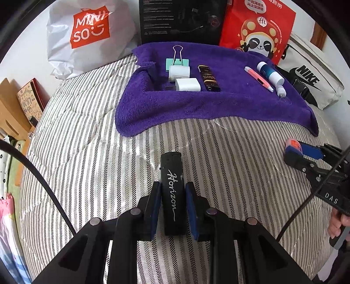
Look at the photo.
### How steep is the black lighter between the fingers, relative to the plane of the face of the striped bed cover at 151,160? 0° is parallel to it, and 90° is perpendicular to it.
2°

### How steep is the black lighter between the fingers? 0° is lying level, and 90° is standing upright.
2°

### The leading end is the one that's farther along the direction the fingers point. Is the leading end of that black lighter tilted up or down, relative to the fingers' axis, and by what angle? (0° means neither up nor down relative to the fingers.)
Up by 50°

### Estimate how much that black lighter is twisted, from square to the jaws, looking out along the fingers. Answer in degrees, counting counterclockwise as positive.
5

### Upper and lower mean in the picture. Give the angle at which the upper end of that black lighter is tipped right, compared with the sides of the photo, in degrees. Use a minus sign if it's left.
-4

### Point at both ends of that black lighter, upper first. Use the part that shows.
170,151 and 176,235

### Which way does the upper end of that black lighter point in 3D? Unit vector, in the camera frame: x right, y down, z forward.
(-0.08, -0.87, 0.48)

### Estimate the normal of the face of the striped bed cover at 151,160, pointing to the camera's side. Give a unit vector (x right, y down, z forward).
(0.05, -0.52, -0.85)

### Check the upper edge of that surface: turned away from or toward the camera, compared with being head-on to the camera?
Away

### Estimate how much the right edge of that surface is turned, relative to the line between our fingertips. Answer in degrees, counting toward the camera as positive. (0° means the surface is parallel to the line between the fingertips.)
-1

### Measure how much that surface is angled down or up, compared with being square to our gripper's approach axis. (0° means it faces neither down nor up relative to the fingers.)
Up by 43°

